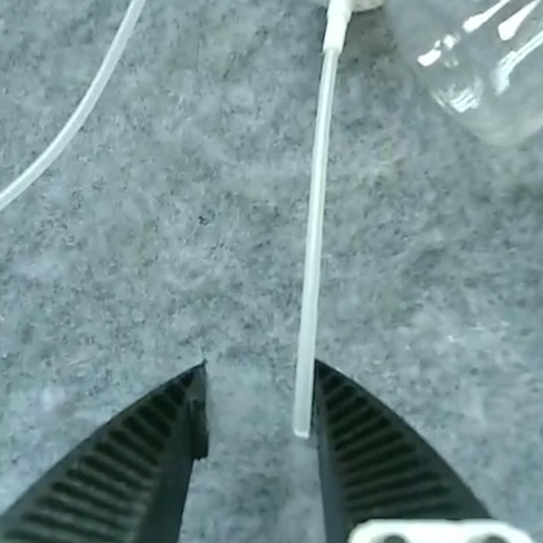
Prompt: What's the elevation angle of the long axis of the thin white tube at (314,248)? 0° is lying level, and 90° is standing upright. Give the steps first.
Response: Ends: upper (328,48); lower (300,437)
Axis, lower to upper (right, down, forward): (0.07, -0.99, 0.10)
Up: (-0.24, -0.11, -0.96)
Result: 0 deg

